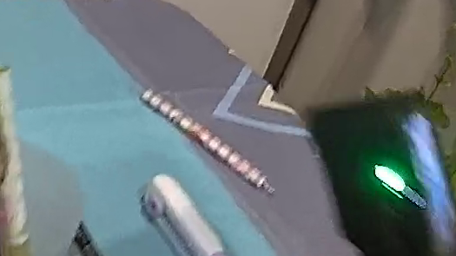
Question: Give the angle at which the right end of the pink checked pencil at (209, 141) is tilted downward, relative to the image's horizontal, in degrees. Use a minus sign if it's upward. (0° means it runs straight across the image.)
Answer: 37

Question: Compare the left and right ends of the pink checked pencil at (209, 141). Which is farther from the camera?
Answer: Left.

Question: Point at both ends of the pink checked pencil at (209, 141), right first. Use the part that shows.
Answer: (273, 191) and (143, 92)

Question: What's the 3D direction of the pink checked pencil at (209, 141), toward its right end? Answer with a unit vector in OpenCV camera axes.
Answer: x=0.80, y=0.57, z=-0.18

